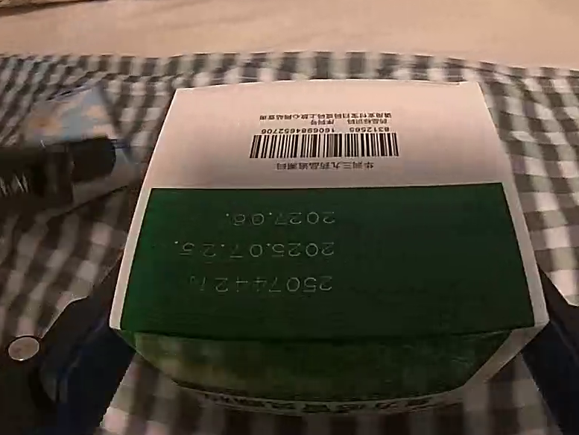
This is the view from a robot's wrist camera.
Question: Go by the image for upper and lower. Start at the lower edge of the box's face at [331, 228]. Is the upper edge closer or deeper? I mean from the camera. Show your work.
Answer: Normal (right, down, forward): x=-0.09, y=-0.54, z=-0.84
Result: Deeper.

